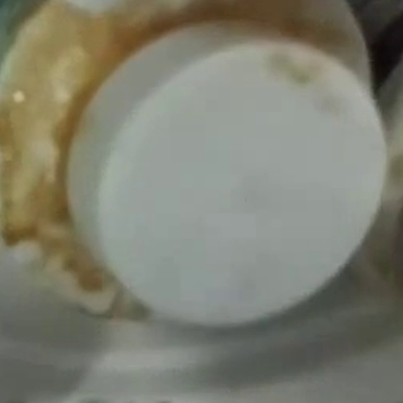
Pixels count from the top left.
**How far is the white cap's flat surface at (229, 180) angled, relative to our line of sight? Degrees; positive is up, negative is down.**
-15

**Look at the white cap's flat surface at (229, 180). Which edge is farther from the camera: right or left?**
right

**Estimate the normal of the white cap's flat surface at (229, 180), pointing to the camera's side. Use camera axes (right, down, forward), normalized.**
[0.29, 0.25, -0.92]

